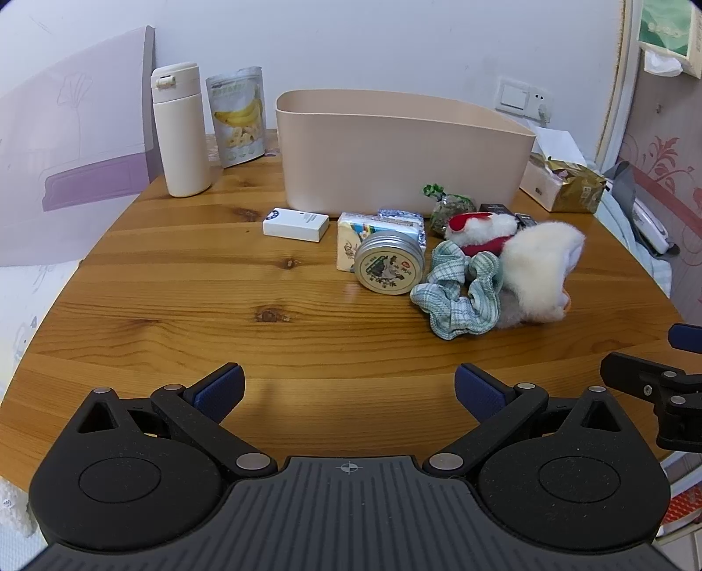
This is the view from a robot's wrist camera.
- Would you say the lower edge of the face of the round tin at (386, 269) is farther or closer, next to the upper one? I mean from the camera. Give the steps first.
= Normal (right, down, forward): x=-0.18, y=0.67, z=-0.72
Result: Farther
